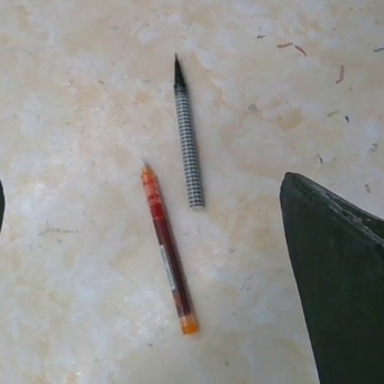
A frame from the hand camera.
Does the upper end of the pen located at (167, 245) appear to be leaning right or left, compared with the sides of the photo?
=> Left.
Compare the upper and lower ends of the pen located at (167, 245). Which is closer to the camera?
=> Lower.
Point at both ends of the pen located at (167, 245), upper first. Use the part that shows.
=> (144, 164) and (191, 333)
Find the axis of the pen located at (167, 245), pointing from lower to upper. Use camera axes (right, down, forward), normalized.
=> [-0.28, -0.93, 0.24]
